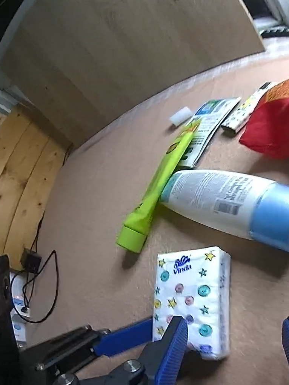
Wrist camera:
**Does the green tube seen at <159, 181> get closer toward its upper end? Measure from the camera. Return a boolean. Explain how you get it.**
Ends: upper <197, 117>; lower <126, 249>
Axis, lower to upper (right, down, forward): x=0.45, y=-0.87, z=0.20
Result: false

